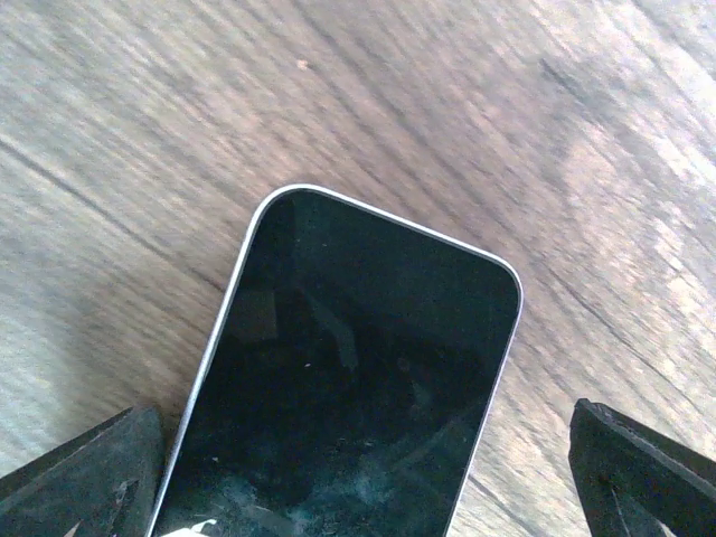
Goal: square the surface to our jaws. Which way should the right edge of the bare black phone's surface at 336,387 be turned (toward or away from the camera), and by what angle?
Turn it toward the camera by 14°.
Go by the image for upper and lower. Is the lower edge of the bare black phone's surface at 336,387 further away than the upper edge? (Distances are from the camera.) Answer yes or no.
Yes.
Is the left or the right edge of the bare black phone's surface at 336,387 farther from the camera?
Right.
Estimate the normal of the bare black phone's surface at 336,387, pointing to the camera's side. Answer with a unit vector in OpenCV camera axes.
x=0.23, y=0.09, z=-0.97
